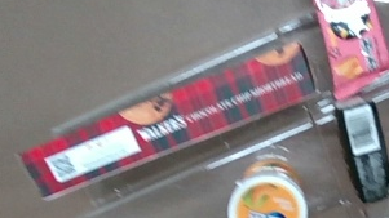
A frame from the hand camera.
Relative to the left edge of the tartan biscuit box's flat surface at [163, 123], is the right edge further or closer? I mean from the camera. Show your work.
Normal (right, down, forward): [-0.17, 0.09, -0.98]
Result: closer
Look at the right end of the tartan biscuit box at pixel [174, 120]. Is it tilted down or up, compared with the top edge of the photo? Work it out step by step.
Ends: right [309, 68]; left [30, 176]
Result: up
